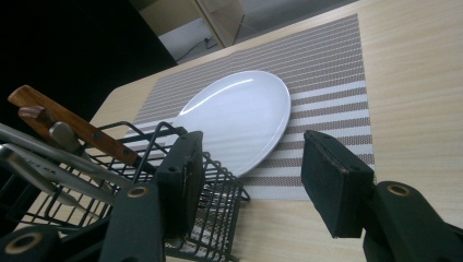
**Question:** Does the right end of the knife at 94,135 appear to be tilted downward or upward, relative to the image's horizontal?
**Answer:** down

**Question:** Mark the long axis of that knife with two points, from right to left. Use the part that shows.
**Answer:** 153,173 and 19,86

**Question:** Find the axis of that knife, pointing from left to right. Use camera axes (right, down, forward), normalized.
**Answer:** (0.70, 0.60, 0.38)

